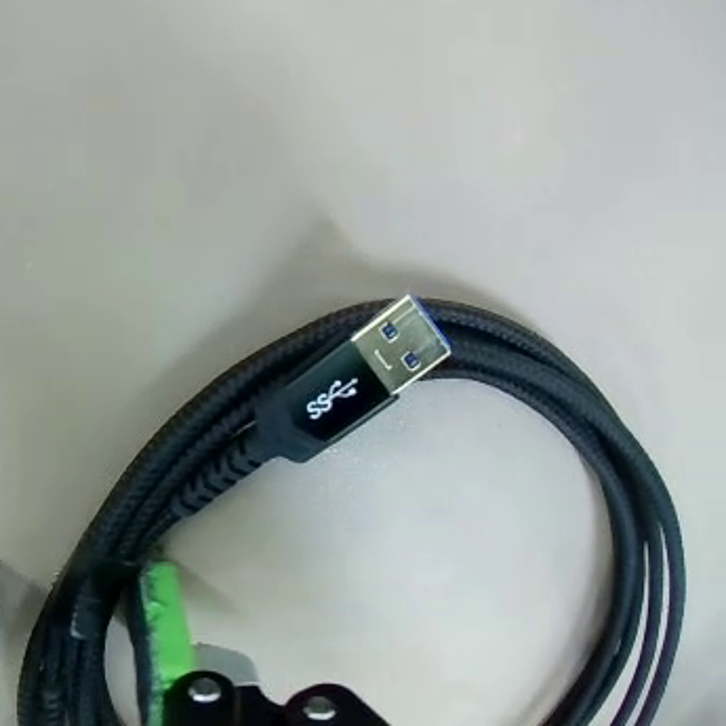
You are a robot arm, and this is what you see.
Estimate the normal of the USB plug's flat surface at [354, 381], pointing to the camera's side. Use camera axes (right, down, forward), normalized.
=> x=0.08, y=0.27, z=-0.96
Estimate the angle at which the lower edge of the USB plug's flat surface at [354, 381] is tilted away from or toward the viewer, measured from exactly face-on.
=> away from the viewer by 17°
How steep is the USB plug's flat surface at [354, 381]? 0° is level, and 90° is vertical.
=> 15°
